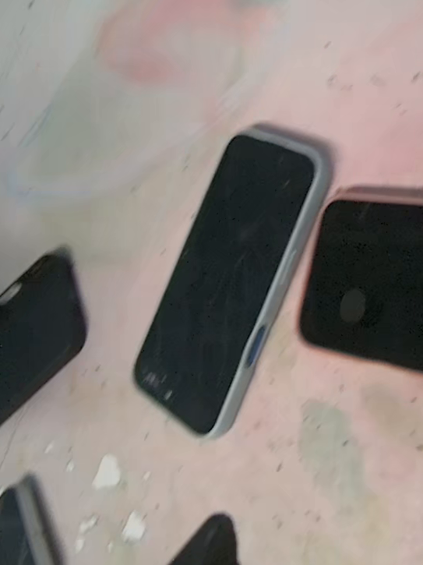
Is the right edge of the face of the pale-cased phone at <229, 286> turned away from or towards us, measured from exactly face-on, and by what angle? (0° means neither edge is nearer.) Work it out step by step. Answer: Normal (right, down, forward): x=-0.69, y=-0.18, z=-0.70
Result: 43° towards us.
